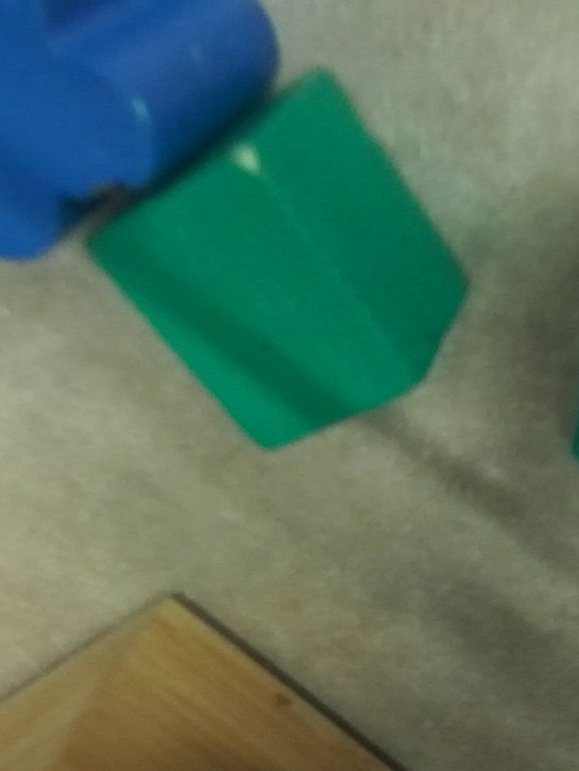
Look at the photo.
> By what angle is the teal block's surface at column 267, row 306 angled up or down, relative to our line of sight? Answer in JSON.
{"direction": "down", "degrees": 34}
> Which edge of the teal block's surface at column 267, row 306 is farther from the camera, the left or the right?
Left.
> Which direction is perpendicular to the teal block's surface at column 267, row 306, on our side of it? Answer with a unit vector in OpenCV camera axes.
(-0.38, 0.57, -0.73)
